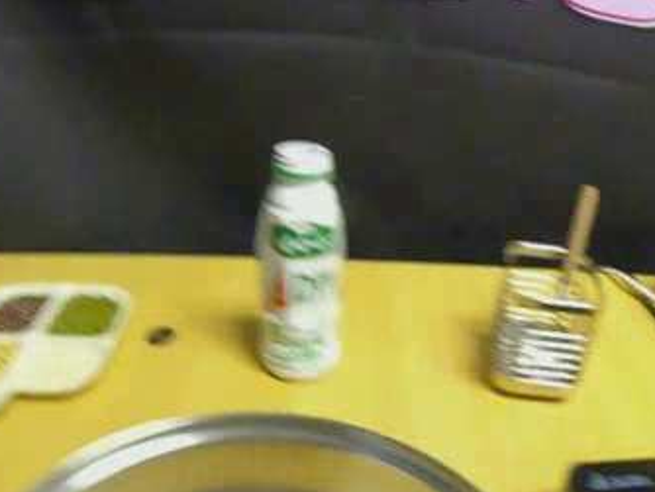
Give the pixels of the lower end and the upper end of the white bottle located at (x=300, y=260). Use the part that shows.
(x=300, y=379) and (x=303, y=142)
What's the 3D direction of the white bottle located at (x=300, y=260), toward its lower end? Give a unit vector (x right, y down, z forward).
[-0.03, 0.94, 0.33]
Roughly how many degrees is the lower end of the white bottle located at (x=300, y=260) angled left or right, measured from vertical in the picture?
left by 1°
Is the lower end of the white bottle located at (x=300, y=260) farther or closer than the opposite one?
farther
